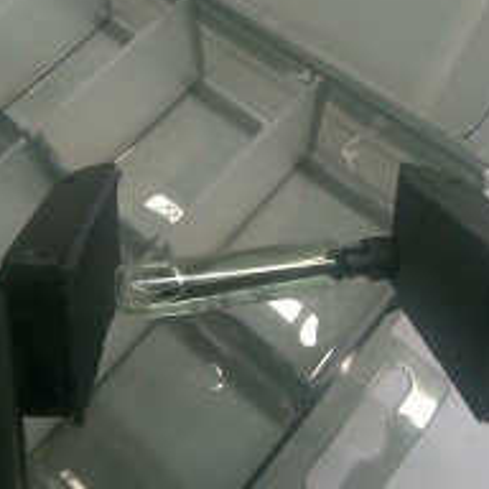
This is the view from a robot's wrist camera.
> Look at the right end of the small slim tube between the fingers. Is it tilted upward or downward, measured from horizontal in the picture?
up
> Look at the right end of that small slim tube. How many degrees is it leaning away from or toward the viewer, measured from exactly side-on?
3 deg away
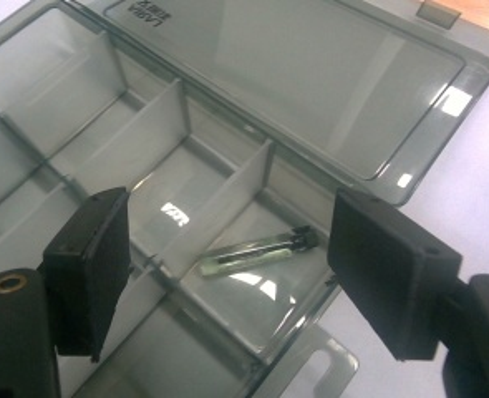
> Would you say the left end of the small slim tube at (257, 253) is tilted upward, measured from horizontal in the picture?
no
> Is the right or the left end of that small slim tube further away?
right
